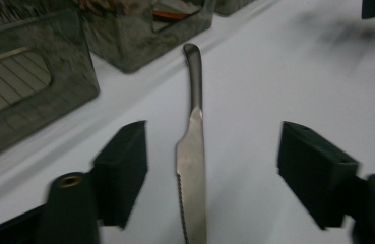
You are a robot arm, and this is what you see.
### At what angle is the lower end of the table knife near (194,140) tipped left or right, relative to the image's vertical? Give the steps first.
Ends: lower (190,243); upper (197,44)
Result: left by 2°

